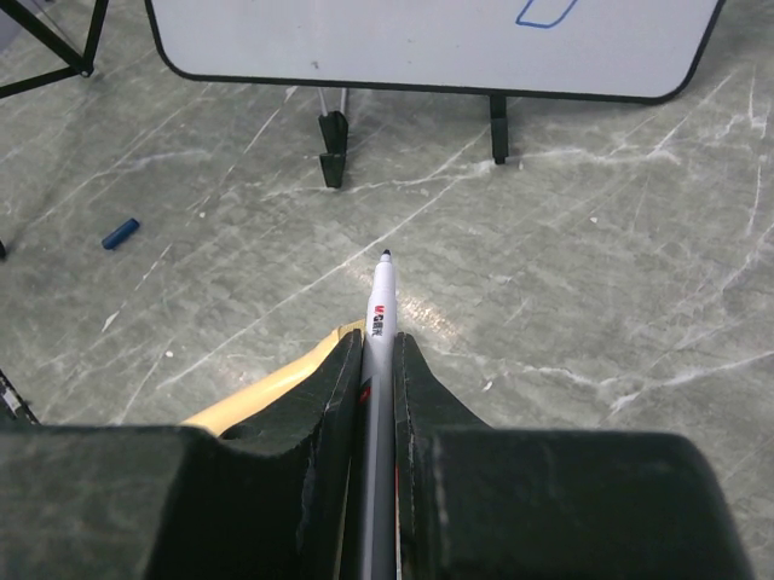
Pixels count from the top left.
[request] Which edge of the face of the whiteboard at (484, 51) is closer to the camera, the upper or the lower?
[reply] The upper edge.
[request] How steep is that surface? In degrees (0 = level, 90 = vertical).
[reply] 63 deg.
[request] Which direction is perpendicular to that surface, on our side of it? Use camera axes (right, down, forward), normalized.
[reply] x=-0.06, y=0.70, z=-0.72
